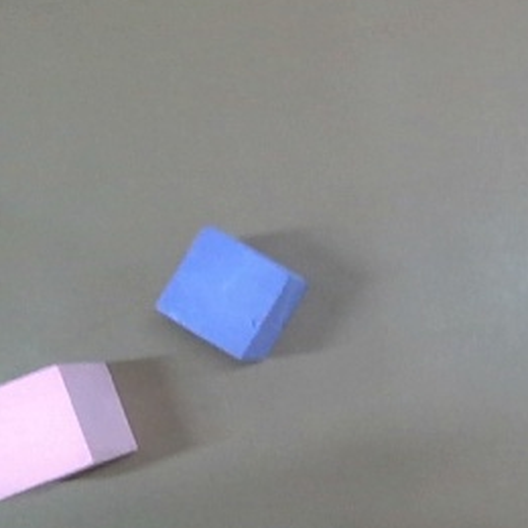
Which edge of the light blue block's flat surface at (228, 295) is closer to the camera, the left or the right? the right edge
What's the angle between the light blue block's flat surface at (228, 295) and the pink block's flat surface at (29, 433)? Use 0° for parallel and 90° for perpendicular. 2°
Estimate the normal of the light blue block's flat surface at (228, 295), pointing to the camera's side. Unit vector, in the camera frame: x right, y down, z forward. [-0.27, -0.06, -0.96]
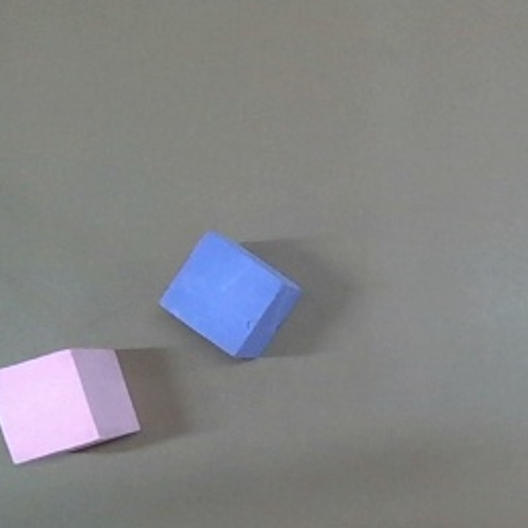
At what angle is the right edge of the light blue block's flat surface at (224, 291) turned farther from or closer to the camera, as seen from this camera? 19° closer to the camera
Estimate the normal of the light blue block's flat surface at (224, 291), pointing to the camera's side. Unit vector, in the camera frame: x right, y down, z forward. [-0.29, -0.06, -0.96]
